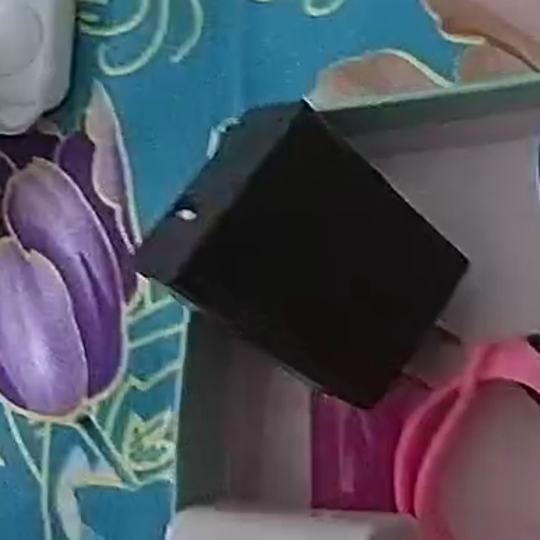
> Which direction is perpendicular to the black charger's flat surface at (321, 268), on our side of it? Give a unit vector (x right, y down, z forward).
(0.40, 0.19, -0.90)
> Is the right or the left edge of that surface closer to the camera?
Left.
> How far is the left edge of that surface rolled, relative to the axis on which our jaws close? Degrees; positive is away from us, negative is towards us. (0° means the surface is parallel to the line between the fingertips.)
-21
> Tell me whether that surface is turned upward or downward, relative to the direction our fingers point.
Up.
